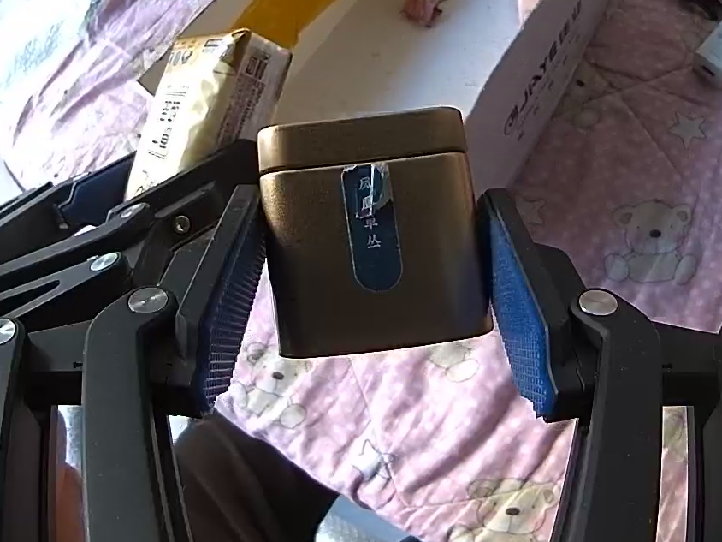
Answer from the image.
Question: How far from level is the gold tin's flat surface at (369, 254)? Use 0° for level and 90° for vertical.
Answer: 30°

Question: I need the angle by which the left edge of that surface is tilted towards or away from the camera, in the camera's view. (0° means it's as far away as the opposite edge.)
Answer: Away by 2°

